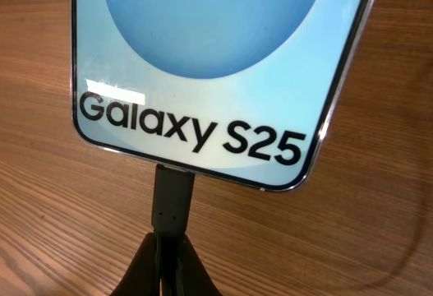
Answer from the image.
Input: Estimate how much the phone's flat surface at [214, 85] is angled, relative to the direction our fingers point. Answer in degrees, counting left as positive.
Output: 15
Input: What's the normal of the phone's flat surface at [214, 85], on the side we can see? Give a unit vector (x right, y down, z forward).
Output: [-0.10, 0.28, -0.96]
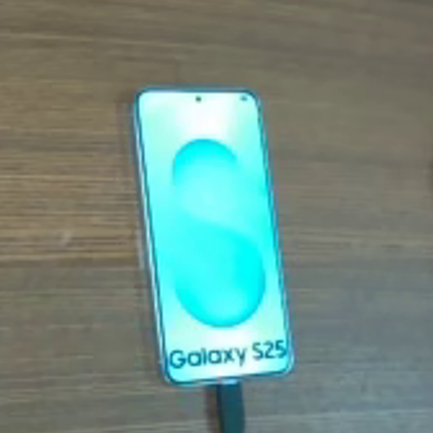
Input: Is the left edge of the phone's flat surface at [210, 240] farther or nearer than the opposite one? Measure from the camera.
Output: nearer
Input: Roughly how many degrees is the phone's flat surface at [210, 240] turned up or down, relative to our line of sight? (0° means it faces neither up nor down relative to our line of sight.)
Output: up by 12 degrees
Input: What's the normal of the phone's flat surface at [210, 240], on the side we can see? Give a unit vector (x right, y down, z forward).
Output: [0.45, -0.22, -0.87]
